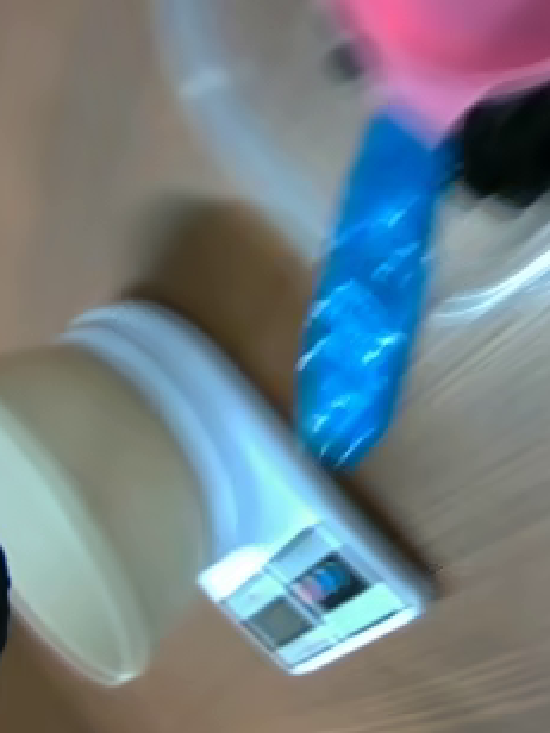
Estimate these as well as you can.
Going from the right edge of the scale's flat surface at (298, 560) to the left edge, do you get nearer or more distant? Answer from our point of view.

more distant

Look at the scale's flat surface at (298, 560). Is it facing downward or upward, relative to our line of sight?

downward

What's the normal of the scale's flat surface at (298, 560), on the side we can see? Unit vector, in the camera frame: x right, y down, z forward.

(-0.63, 0.53, -0.57)

